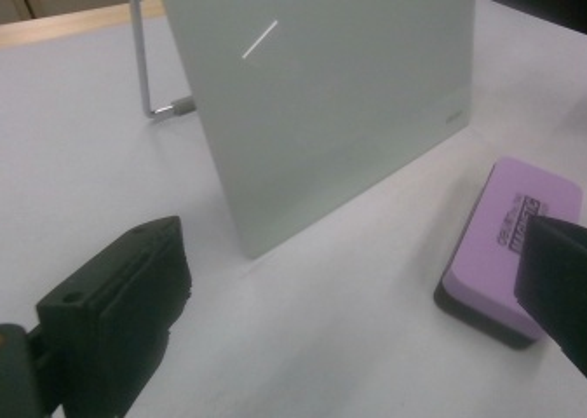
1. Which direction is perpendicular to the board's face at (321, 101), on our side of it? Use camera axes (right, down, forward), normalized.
x=0.62, y=0.31, z=-0.72
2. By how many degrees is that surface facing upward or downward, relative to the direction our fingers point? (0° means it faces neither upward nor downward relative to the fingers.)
7° down.
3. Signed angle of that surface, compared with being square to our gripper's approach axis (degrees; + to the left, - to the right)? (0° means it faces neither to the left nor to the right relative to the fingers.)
-42
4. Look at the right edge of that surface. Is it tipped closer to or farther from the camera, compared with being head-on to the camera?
Farther.
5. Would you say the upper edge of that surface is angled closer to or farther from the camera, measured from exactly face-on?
Closer.
